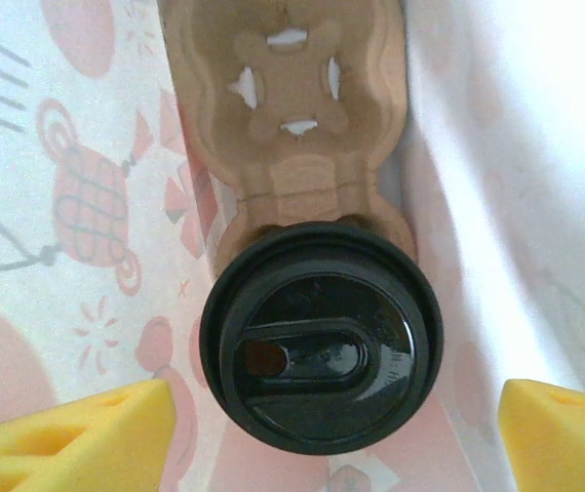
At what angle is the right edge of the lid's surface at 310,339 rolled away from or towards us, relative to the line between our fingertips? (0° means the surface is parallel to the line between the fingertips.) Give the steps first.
Normal (right, down, forward): x=-0.07, y=0.20, z=-0.98
Line between the fingertips: x=0.99, y=-0.01, z=-0.10
Result: Away by 2 degrees.
